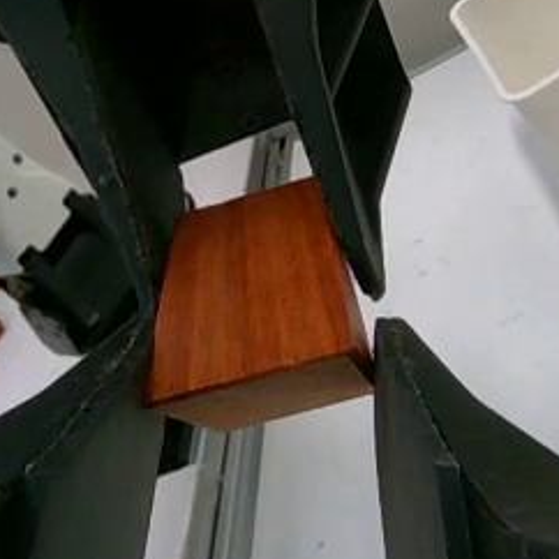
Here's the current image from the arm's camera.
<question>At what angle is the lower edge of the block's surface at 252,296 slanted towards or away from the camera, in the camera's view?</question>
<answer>52° towards.</answer>
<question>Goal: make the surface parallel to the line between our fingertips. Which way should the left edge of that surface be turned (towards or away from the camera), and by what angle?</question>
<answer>Turn it 12° towards the camera.</answer>
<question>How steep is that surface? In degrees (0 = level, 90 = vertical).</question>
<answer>22°.</answer>
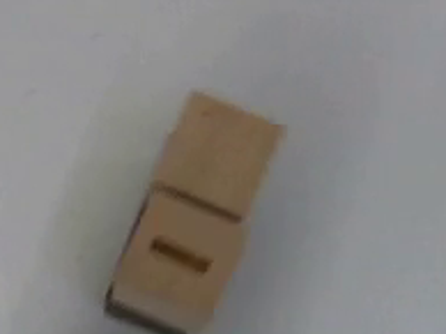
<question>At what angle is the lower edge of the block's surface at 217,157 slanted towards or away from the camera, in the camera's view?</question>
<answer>20° towards.</answer>
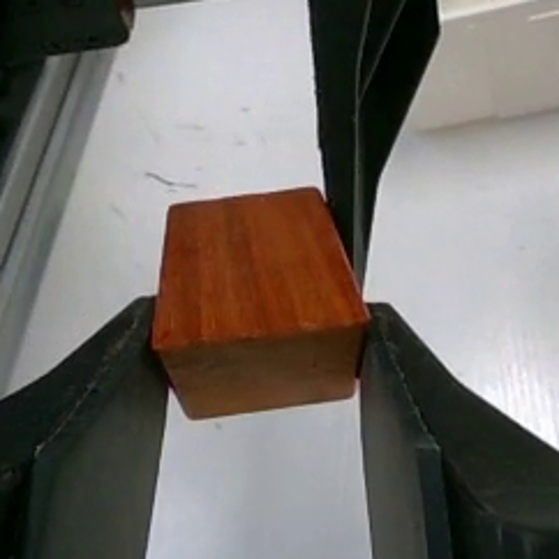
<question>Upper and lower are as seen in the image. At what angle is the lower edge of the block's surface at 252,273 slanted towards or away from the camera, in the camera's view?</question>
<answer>60° towards.</answer>
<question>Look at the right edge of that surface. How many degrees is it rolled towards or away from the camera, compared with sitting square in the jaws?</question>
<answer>5° towards.</answer>
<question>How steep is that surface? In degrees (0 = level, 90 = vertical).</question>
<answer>24°.</answer>
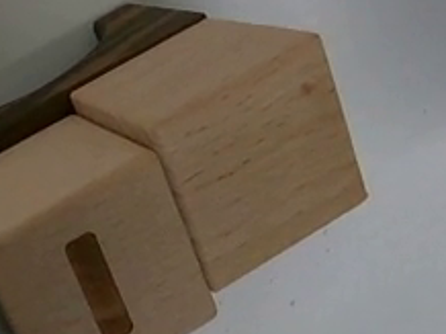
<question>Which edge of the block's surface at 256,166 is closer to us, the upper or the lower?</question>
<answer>Upper.</answer>
